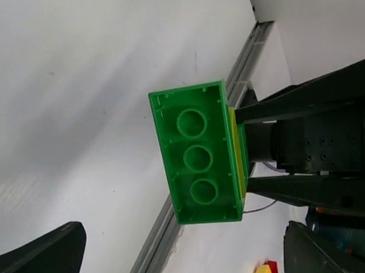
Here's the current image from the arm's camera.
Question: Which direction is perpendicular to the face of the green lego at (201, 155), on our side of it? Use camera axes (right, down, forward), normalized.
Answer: [-0.17, 0.26, -0.95]

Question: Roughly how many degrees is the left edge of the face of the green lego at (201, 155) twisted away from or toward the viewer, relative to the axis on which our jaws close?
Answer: Away from the viewer by 9°.

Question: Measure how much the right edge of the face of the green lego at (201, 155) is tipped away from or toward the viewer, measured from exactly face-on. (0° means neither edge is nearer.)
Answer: Toward the viewer by 7°.

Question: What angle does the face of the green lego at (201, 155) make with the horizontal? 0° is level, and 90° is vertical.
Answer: 67°.

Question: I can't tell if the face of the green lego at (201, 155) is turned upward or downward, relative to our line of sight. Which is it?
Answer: Downward.

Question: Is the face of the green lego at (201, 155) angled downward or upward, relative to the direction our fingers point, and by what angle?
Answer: Upward by 26°.

